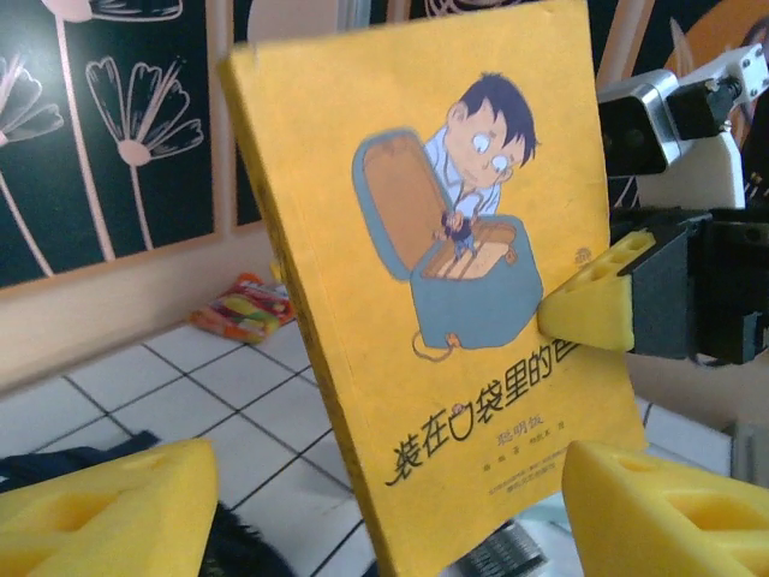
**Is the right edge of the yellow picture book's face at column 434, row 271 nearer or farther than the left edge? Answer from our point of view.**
Farther

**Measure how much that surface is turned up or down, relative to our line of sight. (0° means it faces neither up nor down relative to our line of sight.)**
7° down

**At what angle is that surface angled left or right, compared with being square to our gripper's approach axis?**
25° right

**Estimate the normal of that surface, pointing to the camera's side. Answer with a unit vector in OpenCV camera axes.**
[0.41, 0.14, -0.90]

